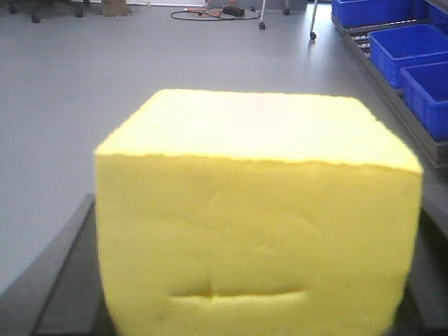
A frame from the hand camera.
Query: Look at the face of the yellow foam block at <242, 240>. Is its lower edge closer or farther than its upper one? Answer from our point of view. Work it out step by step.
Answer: Normal (right, down, forward): [-0.04, 0.41, -0.91]
Result: farther
